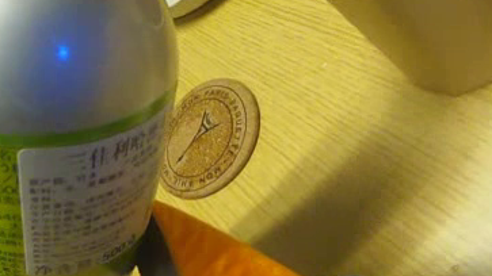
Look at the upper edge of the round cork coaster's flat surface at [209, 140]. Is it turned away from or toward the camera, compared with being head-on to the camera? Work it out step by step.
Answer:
Normal (right, down, forward): (-0.56, -0.29, -0.78)
Result: Away.
